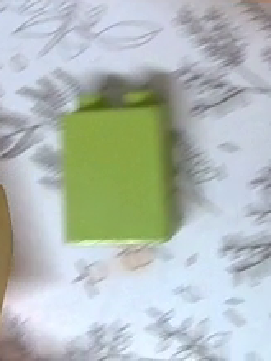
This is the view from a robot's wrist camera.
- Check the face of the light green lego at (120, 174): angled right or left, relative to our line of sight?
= left
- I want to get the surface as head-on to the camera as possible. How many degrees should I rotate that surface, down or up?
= turn it 9 degrees up
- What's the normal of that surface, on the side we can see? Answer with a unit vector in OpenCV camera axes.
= [-0.25, 0.16, -0.96]
